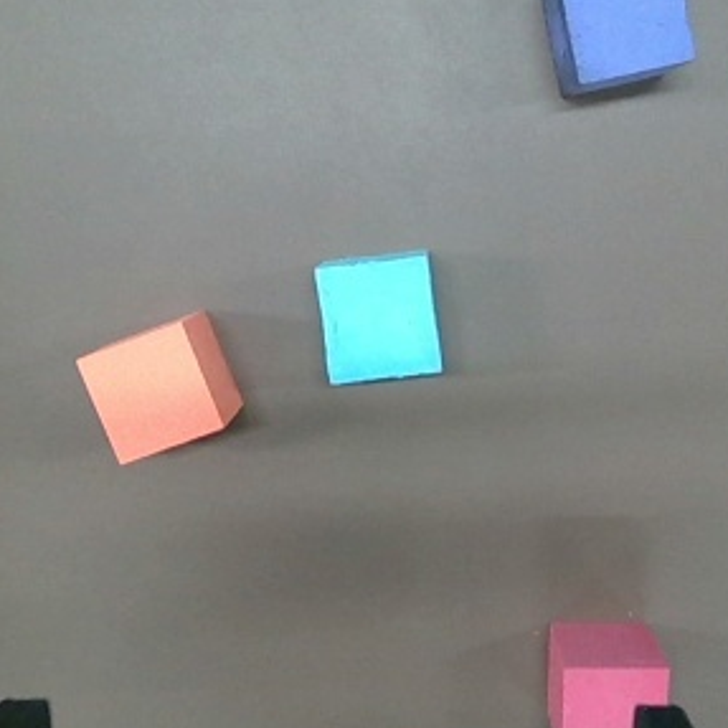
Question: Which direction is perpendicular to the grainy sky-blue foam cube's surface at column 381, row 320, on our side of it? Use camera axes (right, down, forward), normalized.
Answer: [-0.03, 0.17, -0.99]

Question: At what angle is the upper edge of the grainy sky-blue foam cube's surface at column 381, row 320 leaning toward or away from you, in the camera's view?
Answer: 7 deg toward me

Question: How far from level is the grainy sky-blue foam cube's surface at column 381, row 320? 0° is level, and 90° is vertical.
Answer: 1 deg

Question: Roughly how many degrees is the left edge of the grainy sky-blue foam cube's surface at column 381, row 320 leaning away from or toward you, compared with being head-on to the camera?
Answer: 1 deg away from me

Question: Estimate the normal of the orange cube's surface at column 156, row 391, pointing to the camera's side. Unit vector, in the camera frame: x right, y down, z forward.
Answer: [-0.03, 0.11, -0.99]

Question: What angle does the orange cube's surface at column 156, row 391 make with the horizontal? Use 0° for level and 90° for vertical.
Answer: 4 deg

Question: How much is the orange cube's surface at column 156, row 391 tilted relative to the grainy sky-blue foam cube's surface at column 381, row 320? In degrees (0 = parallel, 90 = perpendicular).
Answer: 3 deg

